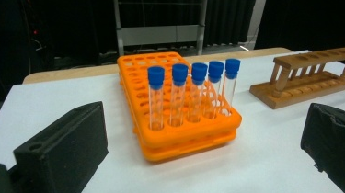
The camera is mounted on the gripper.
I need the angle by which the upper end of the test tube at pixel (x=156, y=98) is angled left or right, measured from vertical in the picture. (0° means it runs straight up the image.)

1 degree left

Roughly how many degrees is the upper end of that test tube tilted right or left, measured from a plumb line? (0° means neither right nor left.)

0 degrees

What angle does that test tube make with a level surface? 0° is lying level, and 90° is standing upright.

89 degrees

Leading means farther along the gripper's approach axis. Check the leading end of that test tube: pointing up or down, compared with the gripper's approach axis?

down

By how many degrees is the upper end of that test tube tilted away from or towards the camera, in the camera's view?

33 degrees towards the camera

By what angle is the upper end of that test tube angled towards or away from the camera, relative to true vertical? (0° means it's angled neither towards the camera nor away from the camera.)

1 degree towards the camera

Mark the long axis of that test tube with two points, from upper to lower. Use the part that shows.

(x=155, y=66) and (x=156, y=130)

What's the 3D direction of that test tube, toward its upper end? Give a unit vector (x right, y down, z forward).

x=0.04, y=-0.85, z=-0.53

